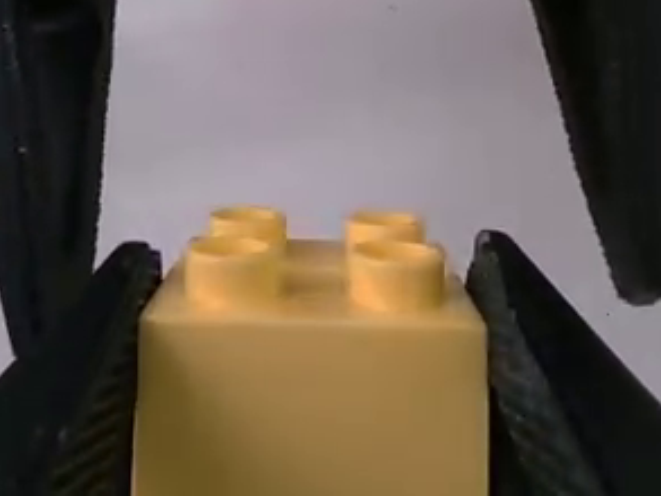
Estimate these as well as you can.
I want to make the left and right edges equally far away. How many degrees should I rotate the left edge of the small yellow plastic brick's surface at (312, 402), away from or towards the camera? Turn it 1 deg towards the camera.
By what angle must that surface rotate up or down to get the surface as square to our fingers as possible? Turn it 25 deg down.
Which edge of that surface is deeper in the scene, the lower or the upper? Lower.
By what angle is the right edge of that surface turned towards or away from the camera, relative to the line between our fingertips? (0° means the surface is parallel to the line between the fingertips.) 1 deg towards.
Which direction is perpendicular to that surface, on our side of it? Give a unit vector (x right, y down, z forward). (0.00, 0.32, -0.95)
